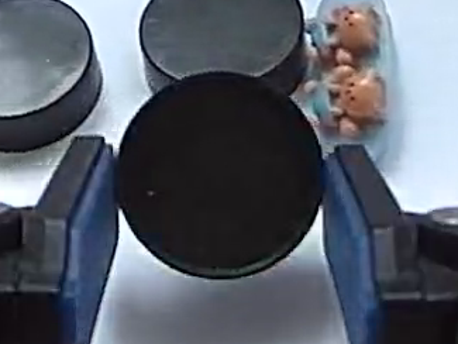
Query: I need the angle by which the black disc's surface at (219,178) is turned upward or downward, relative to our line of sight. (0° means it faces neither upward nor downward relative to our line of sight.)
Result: 3 deg down
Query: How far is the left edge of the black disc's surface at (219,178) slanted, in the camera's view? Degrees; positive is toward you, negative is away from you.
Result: -4
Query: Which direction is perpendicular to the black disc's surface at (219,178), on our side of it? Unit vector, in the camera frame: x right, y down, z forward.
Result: (-0.06, 0.04, -1.00)
